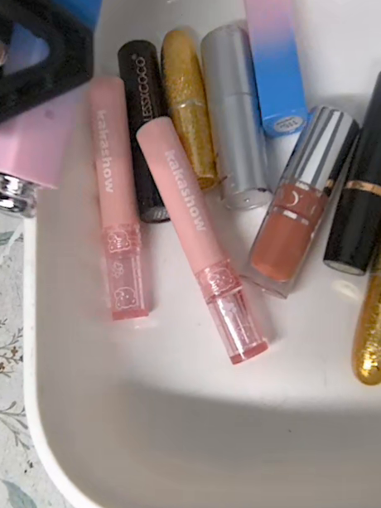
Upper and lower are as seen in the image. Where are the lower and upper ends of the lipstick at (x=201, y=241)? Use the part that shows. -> (x=248, y=358) and (x=152, y=120)
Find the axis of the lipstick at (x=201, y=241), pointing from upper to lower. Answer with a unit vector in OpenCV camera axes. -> [0.39, 0.91, -0.14]
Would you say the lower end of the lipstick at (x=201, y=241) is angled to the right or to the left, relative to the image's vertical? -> Right.
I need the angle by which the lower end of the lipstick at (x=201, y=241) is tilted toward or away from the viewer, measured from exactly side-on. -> 9° toward.
